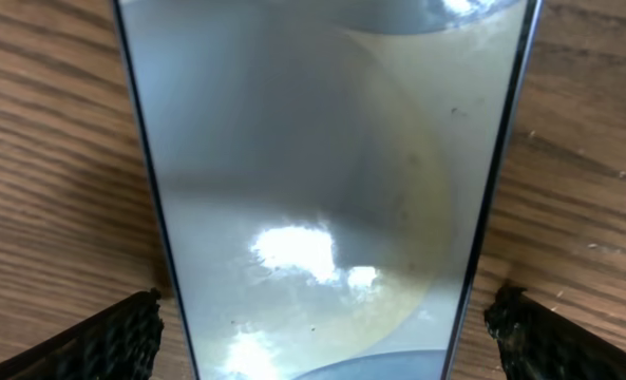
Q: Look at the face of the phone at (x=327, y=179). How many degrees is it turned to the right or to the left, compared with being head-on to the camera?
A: Left by 1°.
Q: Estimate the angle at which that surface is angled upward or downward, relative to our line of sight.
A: Down by 22°.
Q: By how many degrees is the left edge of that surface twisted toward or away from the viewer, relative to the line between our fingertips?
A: Away by 2°.
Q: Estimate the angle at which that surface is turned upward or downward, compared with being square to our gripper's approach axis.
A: Up by 3°.
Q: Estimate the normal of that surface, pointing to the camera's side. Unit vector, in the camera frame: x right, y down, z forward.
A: x=-0.05, y=0.40, z=-0.92
